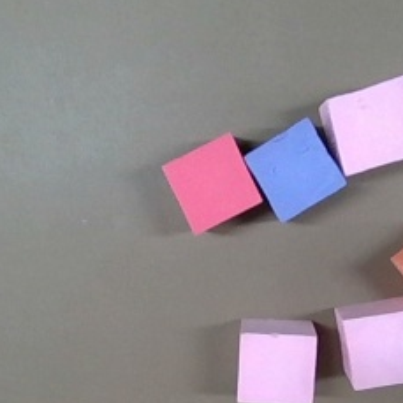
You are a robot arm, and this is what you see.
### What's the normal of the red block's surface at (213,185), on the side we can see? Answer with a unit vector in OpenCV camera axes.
x=-0.07, y=0.03, z=-1.00

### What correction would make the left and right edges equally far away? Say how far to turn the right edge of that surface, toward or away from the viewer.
turn it away from the viewer by 3 deg

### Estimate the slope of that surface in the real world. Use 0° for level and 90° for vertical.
1 deg

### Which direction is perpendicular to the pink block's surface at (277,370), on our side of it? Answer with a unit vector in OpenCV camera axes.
x=-0.08, y=0.01, z=-1.00

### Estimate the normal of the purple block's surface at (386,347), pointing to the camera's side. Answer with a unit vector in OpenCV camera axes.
x=-0.08, y=0.01, z=-1.00

